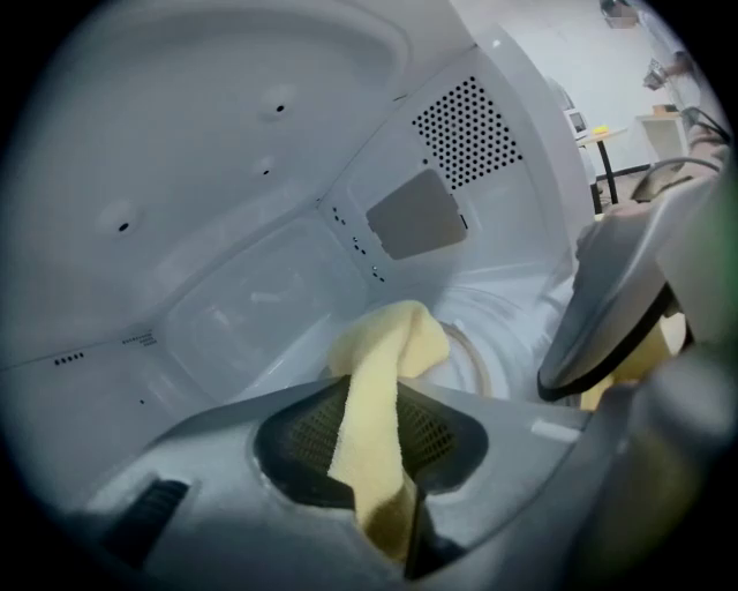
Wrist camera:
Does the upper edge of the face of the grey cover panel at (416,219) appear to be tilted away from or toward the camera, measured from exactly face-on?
Toward the camera.

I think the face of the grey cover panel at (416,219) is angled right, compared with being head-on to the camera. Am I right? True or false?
False.

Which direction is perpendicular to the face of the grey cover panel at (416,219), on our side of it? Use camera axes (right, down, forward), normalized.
(-0.63, 0.62, -0.47)

